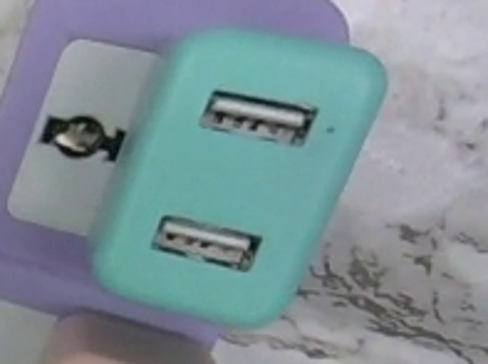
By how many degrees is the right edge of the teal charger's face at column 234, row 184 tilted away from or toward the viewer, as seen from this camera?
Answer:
6 degrees away
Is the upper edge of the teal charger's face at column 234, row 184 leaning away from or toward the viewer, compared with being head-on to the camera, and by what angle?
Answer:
4 degrees toward
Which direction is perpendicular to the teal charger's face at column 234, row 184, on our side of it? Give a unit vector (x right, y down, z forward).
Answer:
(0.12, 0.06, -0.99)
